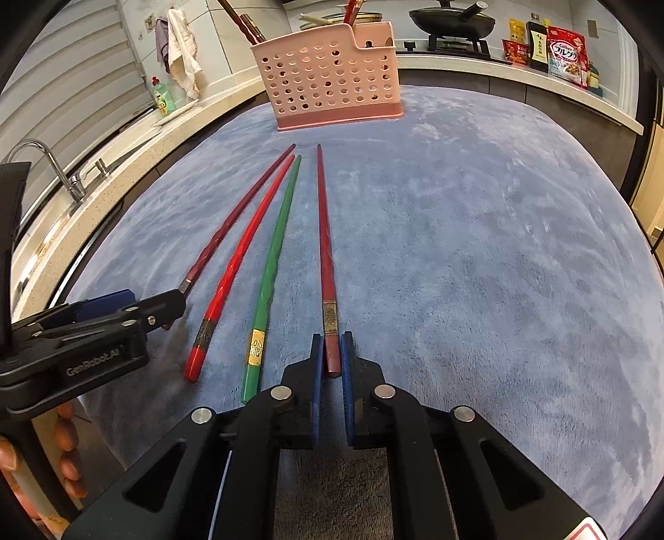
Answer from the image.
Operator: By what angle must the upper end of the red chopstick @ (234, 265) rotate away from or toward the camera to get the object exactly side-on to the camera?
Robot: Turn it toward the camera by 40°.
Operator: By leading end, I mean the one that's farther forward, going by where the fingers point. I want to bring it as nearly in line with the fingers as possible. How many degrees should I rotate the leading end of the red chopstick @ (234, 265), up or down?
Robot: Turn it down by 40°.
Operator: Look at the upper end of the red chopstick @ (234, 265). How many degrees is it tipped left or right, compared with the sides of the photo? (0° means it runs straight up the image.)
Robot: Right by 25°.
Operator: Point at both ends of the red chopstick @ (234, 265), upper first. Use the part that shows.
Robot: (293, 155) and (189, 380)
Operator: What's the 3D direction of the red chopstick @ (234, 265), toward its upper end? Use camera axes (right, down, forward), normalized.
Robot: [0.16, -0.78, 0.60]
